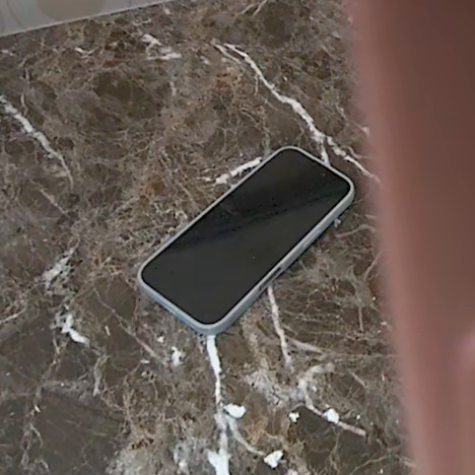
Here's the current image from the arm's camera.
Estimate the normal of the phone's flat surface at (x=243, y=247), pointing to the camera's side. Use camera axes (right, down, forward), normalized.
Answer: (-0.14, -0.61, -0.78)
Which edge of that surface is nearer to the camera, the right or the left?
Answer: the right edge
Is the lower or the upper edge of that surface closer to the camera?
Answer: the lower edge
